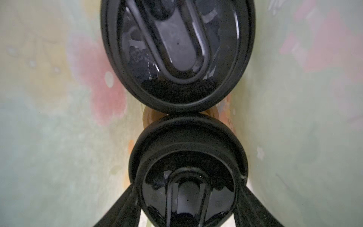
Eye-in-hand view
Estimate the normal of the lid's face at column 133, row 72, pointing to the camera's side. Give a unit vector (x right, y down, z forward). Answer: x=-0.01, y=0.51, z=-0.86
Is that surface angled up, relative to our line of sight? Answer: No.
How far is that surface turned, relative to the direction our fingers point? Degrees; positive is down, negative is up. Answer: 3
